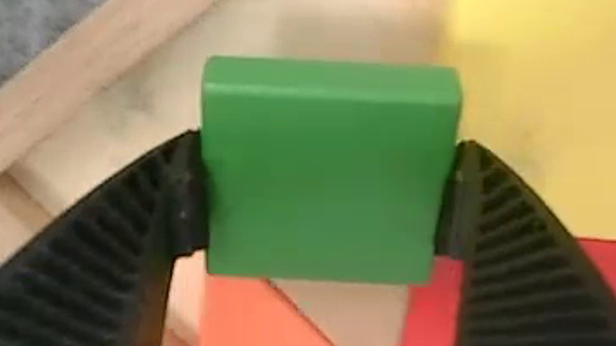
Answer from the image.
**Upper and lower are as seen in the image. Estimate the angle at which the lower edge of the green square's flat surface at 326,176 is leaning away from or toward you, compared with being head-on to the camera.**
away from me by 36°

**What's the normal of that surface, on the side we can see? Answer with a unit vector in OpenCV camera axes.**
(-0.02, 0.58, -0.82)

